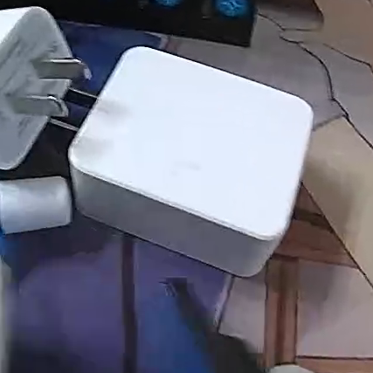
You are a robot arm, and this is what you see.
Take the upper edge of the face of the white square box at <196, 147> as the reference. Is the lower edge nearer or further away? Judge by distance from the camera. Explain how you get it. Normal (right, down, forward): (0.13, -0.48, -0.87)
Result: nearer
